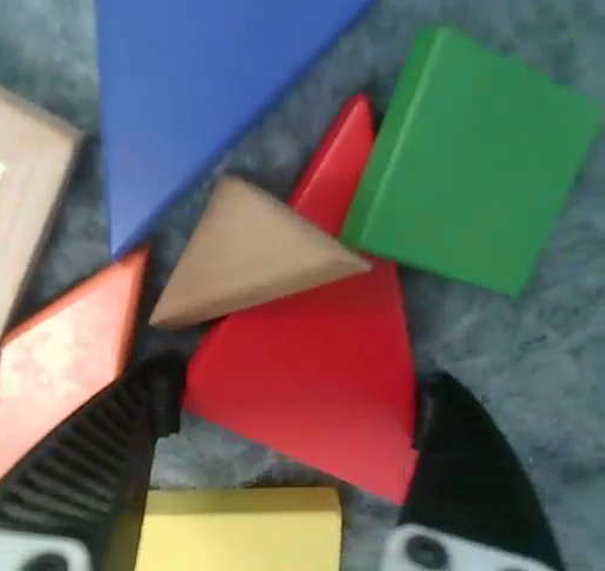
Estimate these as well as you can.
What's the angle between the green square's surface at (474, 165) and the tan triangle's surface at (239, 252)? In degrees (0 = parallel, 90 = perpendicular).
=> 63 deg
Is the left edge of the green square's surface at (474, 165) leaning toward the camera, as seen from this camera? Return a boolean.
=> true
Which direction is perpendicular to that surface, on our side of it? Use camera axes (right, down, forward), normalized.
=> x=0.32, y=0.31, z=-0.89
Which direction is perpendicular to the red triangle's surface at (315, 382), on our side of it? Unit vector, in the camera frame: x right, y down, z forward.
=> x=0.15, y=0.35, z=-0.92
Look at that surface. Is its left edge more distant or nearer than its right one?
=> nearer
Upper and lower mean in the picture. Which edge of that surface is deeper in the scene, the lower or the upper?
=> lower
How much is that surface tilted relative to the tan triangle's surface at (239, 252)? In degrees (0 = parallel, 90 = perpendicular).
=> 55 deg
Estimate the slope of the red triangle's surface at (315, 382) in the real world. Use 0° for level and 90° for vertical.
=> 1 deg
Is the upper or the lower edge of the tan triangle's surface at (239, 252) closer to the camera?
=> lower
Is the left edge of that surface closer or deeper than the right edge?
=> deeper
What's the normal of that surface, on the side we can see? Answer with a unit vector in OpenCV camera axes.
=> x=-0.63, y=-0.12, z=-0.77
